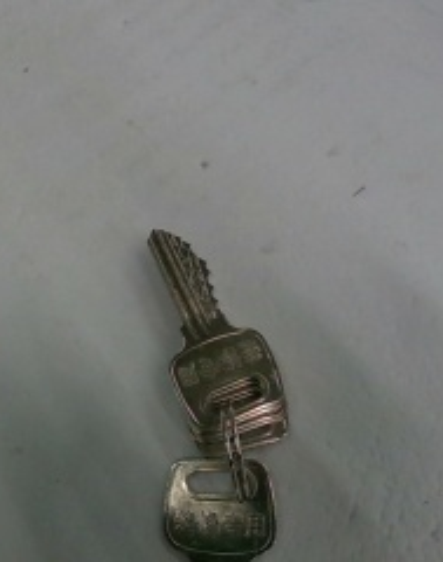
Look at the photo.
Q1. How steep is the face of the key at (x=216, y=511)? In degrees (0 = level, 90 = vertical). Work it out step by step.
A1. Normal (right, down, forward): (0.02, -0.35, -0.94)
Up: (0.08, -0.40, -0.91)
Result: 5°.

